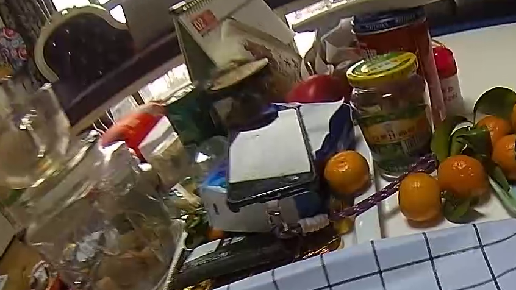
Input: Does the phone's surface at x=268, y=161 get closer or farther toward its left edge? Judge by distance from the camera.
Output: farther
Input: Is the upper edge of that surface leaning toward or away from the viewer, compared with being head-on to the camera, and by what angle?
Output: away from the viewer by 60°
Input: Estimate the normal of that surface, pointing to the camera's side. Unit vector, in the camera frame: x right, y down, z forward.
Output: x=-0.28, y=-0.85, z=-0.44
